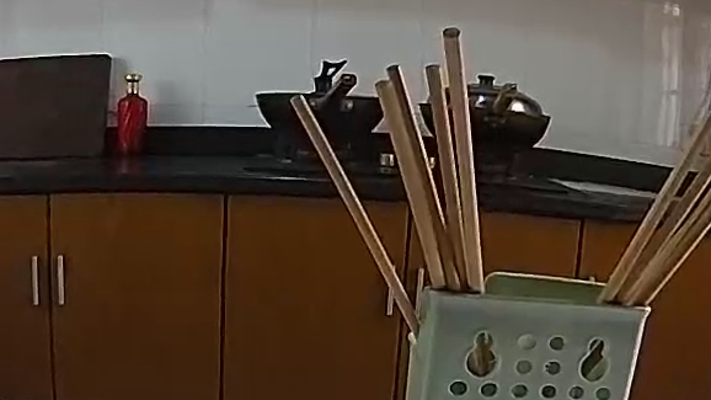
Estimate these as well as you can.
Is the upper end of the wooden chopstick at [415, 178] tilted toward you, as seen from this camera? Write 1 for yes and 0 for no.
1

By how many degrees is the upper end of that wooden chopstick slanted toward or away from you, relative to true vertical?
Toward me by 26 deg

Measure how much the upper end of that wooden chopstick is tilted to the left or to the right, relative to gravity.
To the left by 19 deg

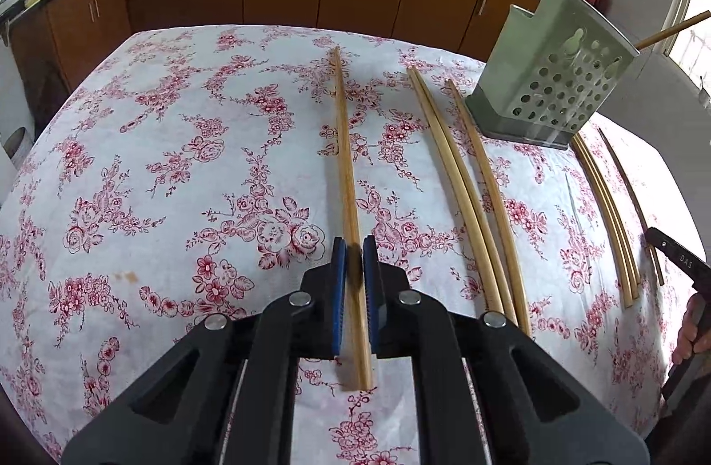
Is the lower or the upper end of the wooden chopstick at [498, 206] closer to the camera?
The lower end

